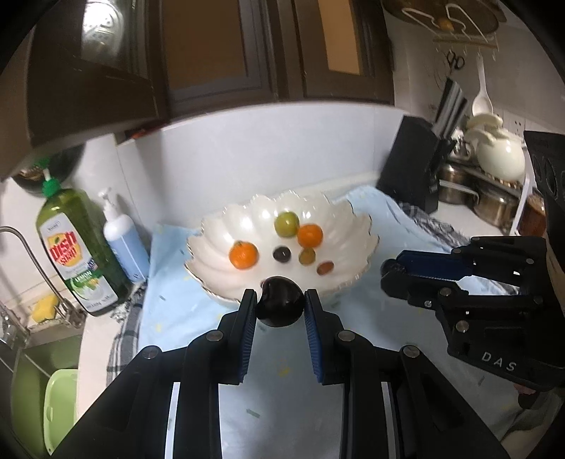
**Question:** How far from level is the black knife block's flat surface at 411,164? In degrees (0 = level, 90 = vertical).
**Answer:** 89 degrees

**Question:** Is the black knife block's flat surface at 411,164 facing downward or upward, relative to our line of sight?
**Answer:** Downward

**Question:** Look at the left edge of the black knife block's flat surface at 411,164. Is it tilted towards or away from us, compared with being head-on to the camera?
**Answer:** Away from us

